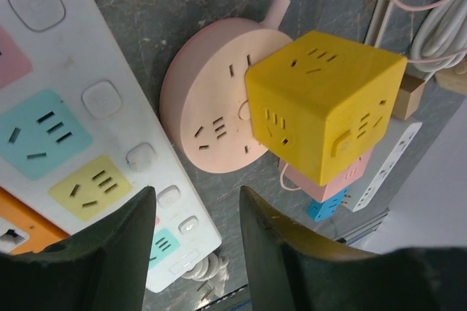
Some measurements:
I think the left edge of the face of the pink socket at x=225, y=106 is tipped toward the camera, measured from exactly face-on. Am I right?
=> Yes
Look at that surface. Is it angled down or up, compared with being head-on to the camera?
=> Down
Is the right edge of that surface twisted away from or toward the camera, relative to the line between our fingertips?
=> Away from the camera
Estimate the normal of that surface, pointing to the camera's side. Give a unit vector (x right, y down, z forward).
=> (0.59, 0.53, -0.61)
